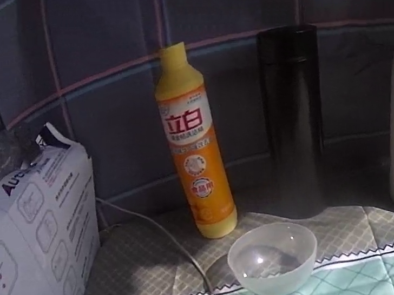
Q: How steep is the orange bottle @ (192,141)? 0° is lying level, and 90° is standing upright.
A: 88 degrees
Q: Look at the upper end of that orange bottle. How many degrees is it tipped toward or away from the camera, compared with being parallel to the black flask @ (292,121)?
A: away from the camera by 2 degrees
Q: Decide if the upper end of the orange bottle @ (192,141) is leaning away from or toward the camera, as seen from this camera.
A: toward the camera
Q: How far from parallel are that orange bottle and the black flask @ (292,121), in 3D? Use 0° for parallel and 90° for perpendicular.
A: 3 degrees
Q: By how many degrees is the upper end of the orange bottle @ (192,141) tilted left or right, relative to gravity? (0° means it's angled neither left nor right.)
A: left by 1 degree
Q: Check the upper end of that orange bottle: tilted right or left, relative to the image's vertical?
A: left
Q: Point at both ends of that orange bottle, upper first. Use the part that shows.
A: (171,45) and (222,237)
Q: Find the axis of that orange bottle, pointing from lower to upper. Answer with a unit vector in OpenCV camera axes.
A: (-0.30, -0.90, -0.31)
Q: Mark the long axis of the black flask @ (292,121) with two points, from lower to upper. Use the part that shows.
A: (304,217) and (285,27)
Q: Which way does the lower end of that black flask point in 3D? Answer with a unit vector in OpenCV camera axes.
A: (0.26, 0.90, 0.34)
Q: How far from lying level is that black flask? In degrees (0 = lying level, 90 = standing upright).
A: 89 degrees
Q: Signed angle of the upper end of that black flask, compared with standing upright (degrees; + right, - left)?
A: 1
